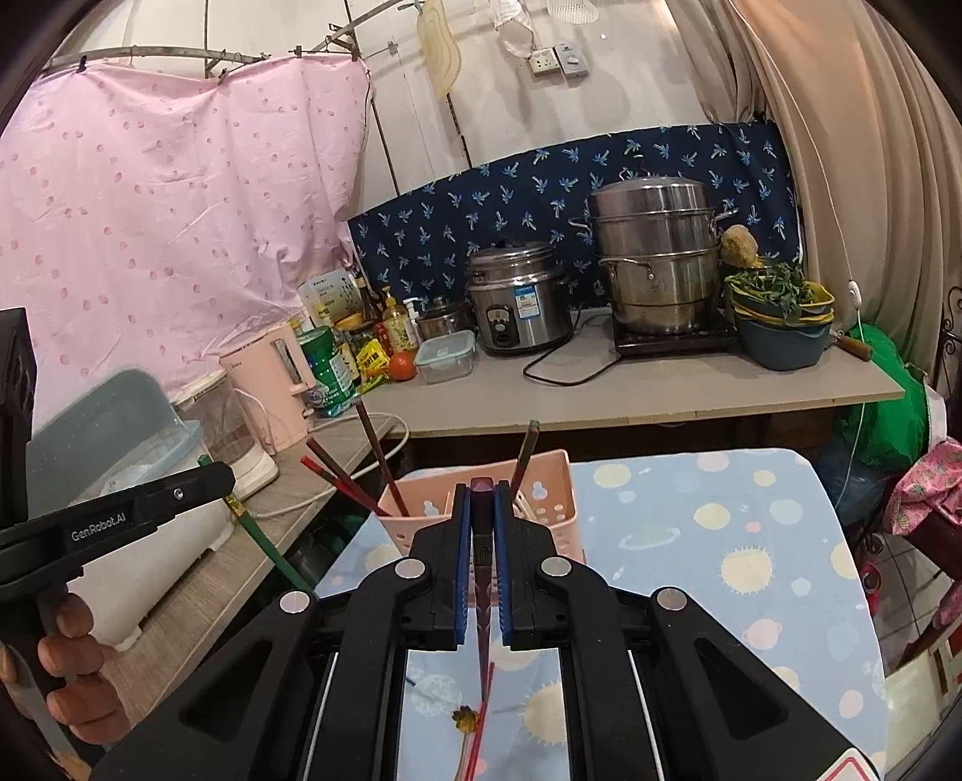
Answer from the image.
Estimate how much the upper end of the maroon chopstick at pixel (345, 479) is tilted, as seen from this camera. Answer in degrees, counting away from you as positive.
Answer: -23
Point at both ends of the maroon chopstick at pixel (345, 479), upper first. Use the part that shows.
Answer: (307, 438) and (385, 518)
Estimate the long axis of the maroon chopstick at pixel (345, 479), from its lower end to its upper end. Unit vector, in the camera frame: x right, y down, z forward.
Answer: x=-0.50, y=-0.76, z=-0.42
